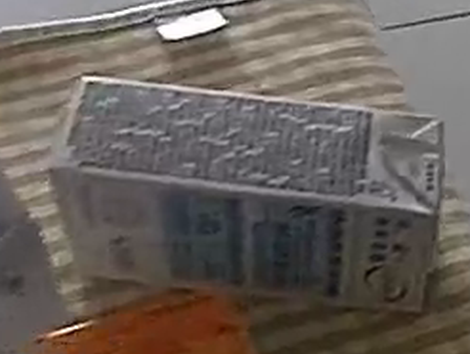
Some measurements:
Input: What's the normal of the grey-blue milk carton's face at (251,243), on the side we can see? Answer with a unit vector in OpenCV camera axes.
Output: [-0.14, 0.74, -0.66]
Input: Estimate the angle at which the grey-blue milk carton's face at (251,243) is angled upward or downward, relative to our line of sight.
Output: Down by 52°
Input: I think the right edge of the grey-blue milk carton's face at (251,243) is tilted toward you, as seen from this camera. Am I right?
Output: Yep
